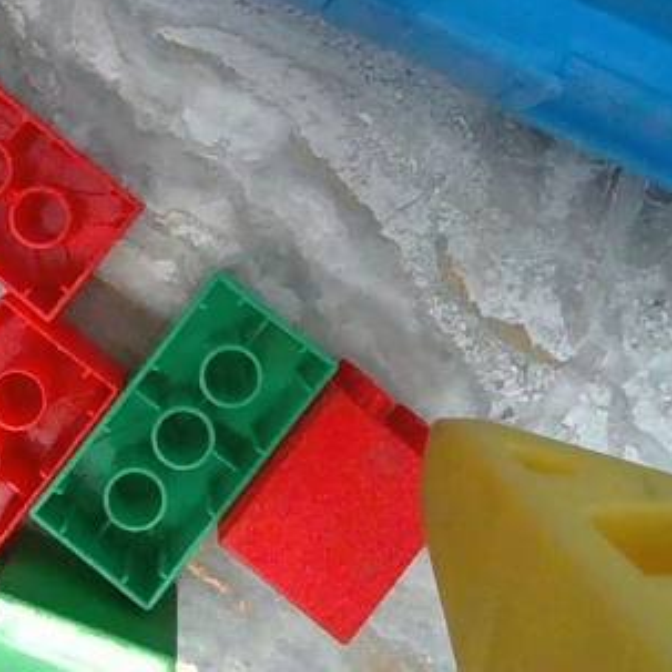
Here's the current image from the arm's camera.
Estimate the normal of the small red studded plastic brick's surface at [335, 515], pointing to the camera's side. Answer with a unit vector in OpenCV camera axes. [0.18, 0.16, -0.97]
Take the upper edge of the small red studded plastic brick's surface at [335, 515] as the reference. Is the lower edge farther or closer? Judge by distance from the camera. Farther
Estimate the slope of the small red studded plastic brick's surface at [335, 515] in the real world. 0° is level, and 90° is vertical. 1°
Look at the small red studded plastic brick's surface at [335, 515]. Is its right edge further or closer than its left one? Further
